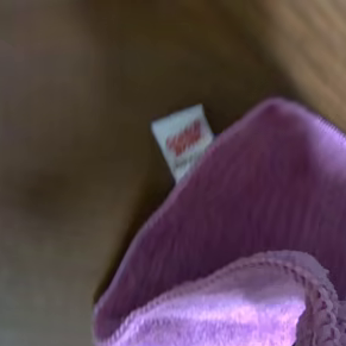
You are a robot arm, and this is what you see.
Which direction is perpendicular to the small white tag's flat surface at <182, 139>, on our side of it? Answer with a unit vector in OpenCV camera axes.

x=0.36, y=0.04, z=-0.93

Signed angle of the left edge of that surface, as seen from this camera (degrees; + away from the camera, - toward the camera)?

-22

